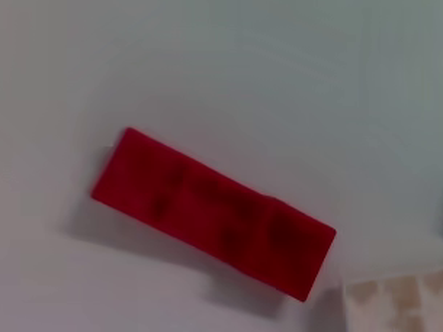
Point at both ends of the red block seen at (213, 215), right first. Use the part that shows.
(320, 271) and (106, 160)

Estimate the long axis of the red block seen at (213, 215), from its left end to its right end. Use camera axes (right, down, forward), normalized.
(0.88, 0.46, -0.06)

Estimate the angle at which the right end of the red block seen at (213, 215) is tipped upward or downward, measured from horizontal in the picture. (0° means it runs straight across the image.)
28 degrees down.

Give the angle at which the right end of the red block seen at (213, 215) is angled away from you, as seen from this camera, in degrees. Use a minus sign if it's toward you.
-3

